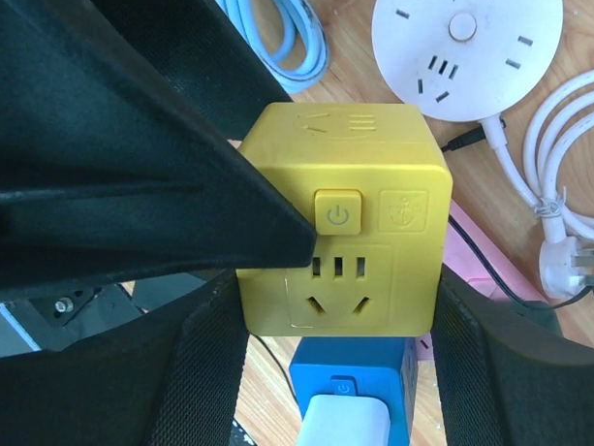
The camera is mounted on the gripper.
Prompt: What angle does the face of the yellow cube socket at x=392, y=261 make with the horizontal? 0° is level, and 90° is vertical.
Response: 20 degrees

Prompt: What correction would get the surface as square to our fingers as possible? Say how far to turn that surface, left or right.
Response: 0 degrees

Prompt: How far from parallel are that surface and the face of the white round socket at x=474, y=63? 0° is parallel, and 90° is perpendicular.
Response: 20 degrees

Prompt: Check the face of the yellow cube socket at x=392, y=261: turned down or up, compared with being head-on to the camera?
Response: down

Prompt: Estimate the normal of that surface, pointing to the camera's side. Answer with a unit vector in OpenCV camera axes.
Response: [-0.13, 0.49, -0.86]

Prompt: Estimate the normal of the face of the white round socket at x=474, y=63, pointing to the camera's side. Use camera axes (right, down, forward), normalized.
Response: [-0.37, 0.25, -0.90]

